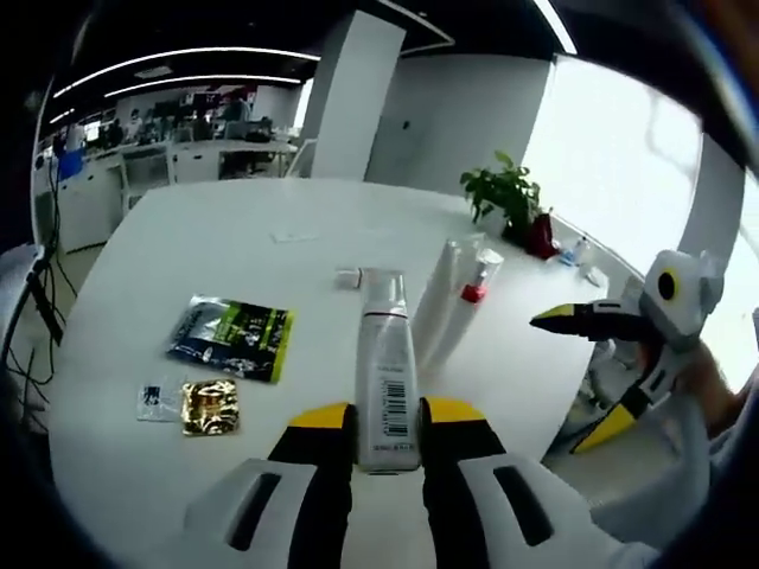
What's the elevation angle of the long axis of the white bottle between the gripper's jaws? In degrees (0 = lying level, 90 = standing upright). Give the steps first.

Ends: upper [383, 269]; lower [390, 471]
Axis, lower to upper (right, down, forward): x=-0.01, y=-0.67, z=0.74
Up: x=0.23, y=-0.81, z=-0.53
Result: 8 degrees

